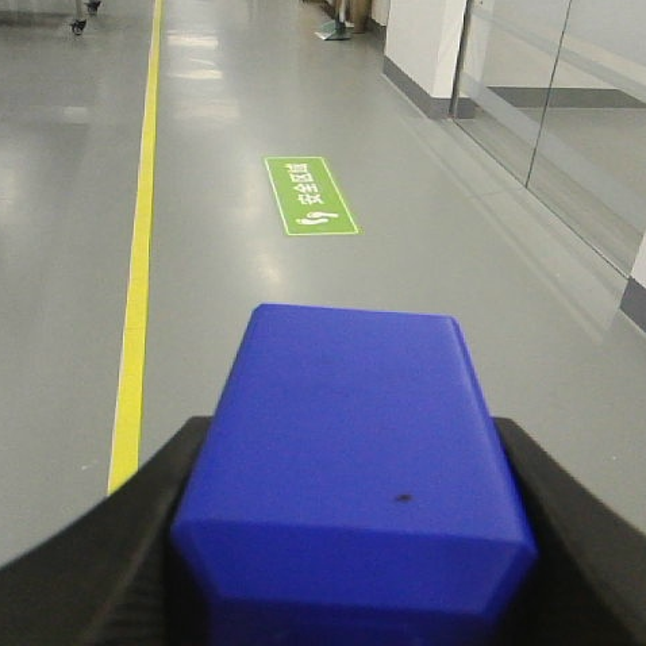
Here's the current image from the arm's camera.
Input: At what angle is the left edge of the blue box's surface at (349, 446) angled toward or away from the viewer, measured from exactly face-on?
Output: 5 degrees toward
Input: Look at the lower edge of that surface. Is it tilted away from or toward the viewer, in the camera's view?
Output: toward
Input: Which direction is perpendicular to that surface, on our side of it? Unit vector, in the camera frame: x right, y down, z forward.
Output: (0.03, -0.91, -0.41)
